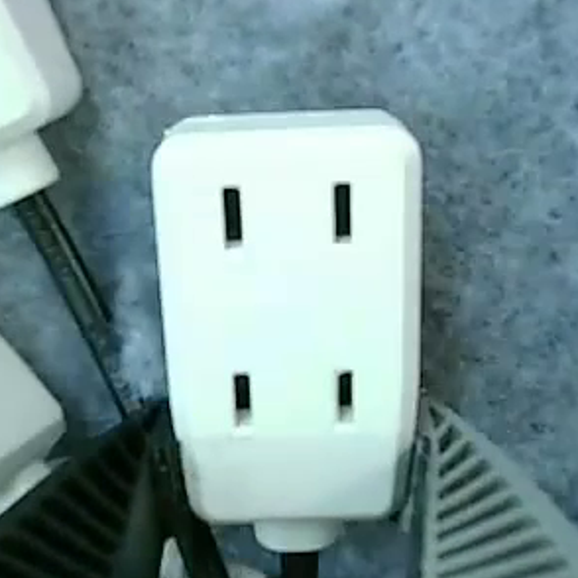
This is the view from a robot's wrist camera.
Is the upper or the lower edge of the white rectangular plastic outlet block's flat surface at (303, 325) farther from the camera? The lower edge.
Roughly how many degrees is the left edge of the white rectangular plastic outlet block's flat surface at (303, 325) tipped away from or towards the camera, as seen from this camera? 1 degree away from the camera.
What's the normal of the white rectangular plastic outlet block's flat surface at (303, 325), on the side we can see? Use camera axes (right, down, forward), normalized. x=-0.03, y=0.33, z=-0.94
